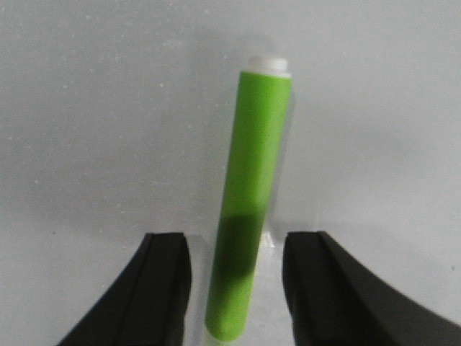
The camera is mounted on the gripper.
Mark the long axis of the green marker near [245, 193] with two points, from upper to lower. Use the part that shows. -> [267, 56] and [221, 340]
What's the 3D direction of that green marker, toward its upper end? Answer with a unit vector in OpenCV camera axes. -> [0.14, -0.94, -0.31]
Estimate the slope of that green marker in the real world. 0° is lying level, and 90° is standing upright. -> 2 deg
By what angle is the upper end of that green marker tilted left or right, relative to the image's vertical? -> 9 deg right
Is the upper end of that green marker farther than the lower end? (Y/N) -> N
